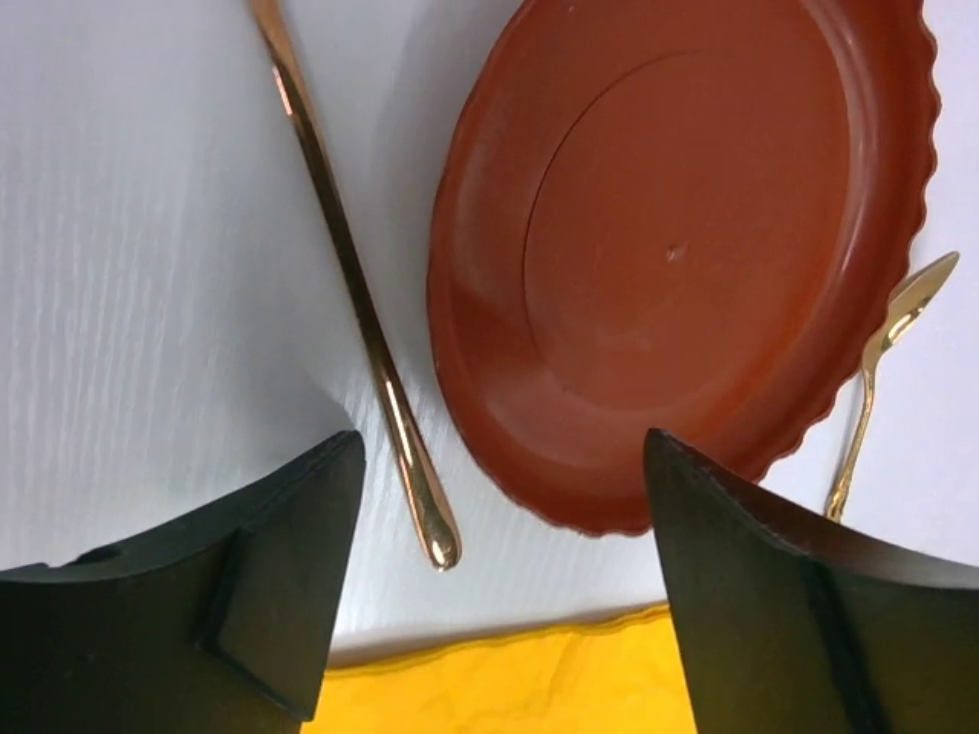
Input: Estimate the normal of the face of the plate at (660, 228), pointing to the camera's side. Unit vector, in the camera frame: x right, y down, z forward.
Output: [0.43, 0.37, -0.82]
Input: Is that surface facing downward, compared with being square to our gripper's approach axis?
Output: no
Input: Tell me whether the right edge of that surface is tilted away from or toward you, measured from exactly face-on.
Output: away from me
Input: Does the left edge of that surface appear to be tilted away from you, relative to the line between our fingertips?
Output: no
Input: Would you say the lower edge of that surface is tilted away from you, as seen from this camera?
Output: yes
